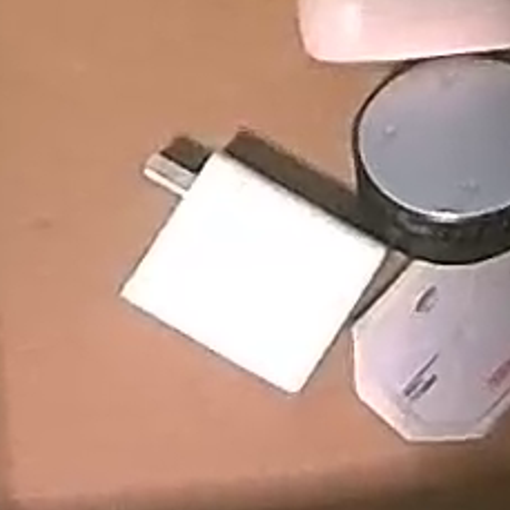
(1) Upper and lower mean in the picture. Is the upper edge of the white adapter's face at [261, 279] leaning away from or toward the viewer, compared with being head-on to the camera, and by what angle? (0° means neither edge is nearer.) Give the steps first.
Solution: Normal (right, down, forward): x=0.00, y=0.00, z=-1.00
Result: 1° toward
